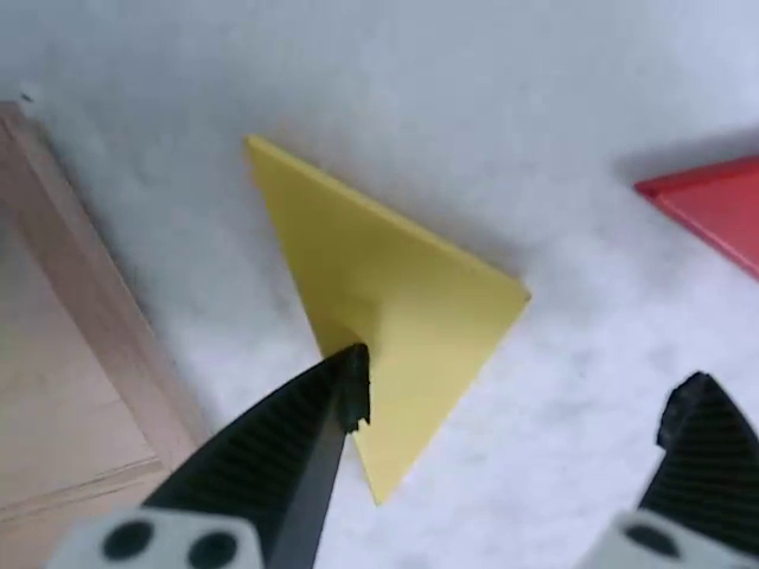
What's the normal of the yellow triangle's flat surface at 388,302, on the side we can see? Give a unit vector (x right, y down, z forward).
[-0.01, 0.41, -0.91]
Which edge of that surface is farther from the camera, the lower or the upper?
The lower edge
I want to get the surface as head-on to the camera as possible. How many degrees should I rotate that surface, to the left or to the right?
0°
